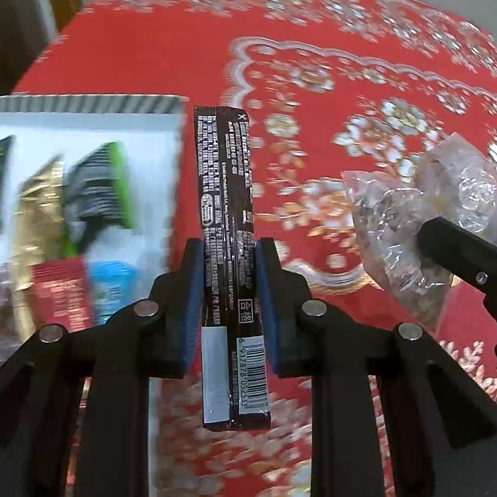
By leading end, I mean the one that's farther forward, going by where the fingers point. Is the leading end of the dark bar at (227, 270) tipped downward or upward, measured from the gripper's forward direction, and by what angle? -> 46° up
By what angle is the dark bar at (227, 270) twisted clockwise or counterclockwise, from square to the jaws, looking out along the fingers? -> 4° CCW
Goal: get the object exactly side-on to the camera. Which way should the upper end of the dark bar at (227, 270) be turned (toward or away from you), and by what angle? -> Turn it 13° toward me
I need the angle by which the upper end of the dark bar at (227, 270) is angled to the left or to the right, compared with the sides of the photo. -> 3° left
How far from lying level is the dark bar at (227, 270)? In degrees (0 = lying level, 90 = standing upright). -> 7°
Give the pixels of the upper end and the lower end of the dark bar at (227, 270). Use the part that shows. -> (219, 105) and (237, 431)
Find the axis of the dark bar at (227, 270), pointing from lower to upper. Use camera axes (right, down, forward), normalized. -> [-0.08, -0.97, 0.23]
